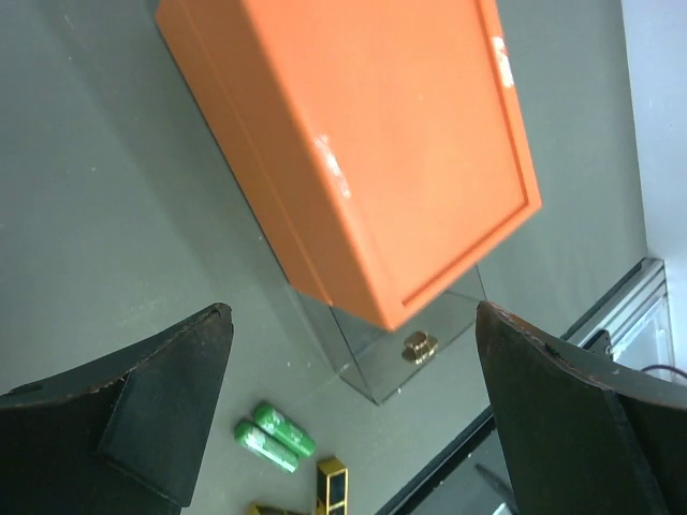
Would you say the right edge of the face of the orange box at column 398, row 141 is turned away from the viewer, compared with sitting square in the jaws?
yes
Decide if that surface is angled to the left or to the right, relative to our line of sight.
to the right
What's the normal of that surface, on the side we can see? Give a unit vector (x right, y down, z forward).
(0.52, 0.13, -0.85)
